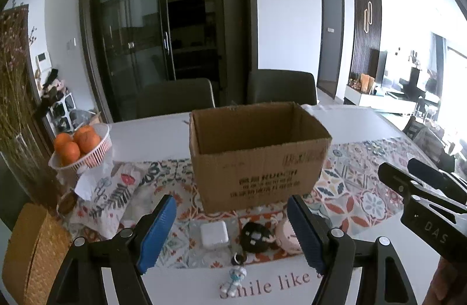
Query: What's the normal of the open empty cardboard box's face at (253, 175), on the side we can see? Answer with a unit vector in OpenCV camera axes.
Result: [0.17, 0.63, -0.76]
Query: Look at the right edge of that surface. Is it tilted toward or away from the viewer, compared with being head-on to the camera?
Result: Away
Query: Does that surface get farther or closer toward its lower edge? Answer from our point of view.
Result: Farther
